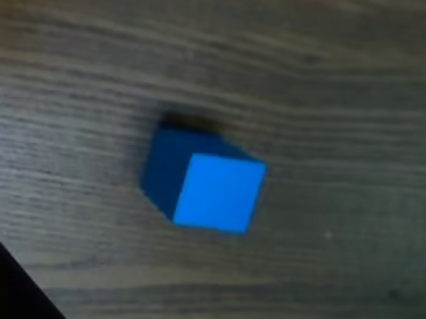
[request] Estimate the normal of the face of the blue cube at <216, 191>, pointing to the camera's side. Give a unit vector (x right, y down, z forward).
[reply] (0.47, 0.35, -0.81)
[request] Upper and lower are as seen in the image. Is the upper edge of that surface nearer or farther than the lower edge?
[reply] Nearer
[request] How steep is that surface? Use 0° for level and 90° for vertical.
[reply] 2°
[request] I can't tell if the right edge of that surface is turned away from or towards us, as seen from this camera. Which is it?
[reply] Away
